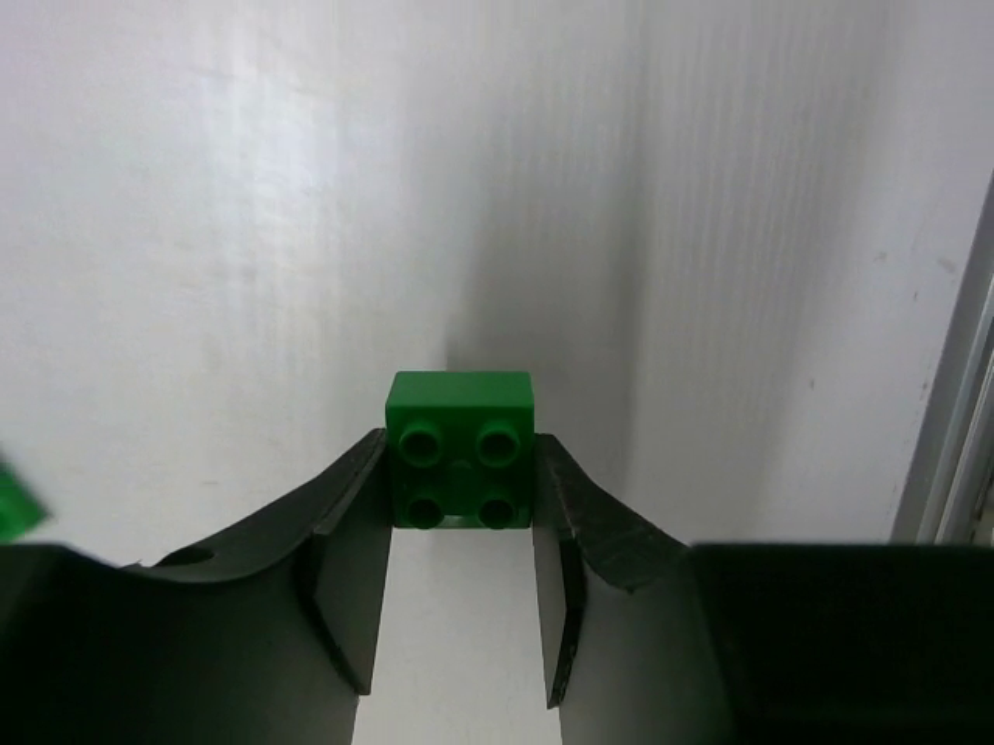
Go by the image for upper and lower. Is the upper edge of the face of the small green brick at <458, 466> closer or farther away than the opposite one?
closer
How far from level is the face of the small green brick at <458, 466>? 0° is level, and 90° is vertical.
1 degree
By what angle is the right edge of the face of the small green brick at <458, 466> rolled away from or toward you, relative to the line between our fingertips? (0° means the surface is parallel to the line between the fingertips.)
2 degrees away
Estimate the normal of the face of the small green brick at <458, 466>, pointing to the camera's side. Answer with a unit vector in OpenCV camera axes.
x=0.04, y=0.33, z=-0.94
